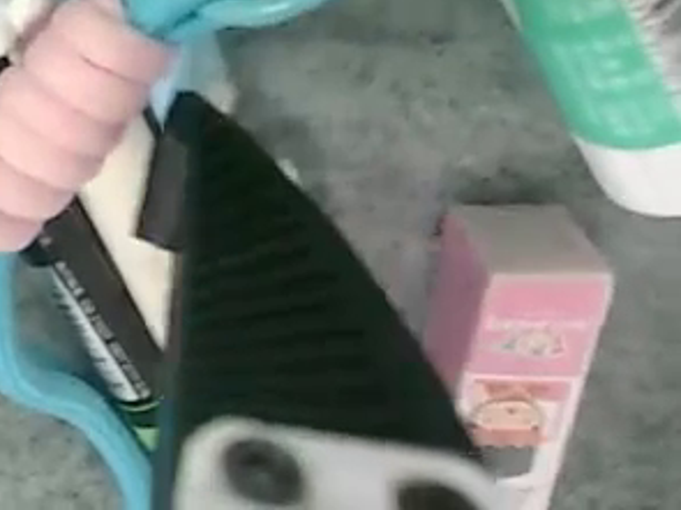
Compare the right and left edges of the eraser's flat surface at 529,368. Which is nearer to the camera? The left edge
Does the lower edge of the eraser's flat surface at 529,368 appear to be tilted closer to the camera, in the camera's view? No
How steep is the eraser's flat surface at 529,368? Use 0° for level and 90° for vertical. 3 degrees
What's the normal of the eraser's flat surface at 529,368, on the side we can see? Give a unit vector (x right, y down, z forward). x=0.24, y=0.56, z=-0.79
